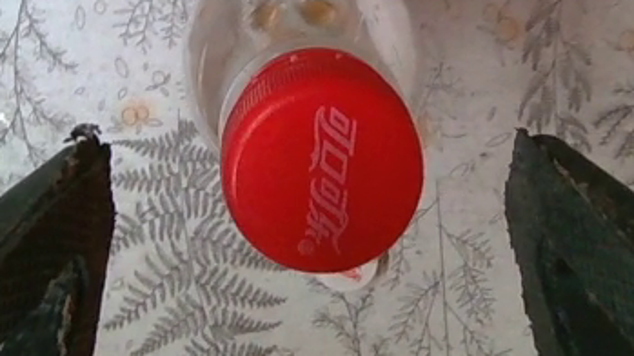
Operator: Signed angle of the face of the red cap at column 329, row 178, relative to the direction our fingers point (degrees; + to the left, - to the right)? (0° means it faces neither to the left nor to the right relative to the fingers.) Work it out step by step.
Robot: Normal (right, down, forward): x=0.06, y=0.38, z=-0.92
Fingers: x=-0.02, y=-0.72, z=0.70
Result: -3
